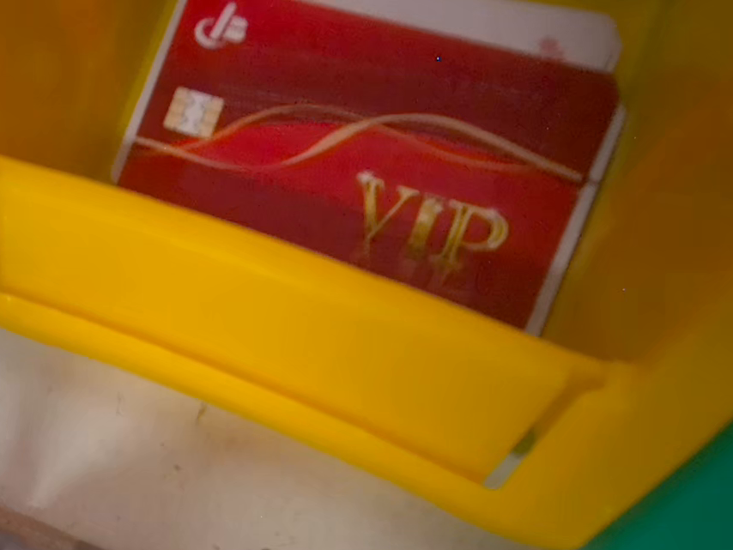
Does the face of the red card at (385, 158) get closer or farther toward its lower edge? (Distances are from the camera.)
Closer.

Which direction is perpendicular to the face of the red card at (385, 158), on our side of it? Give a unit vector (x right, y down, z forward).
x=0.15, y=-0.41, z=-0.90

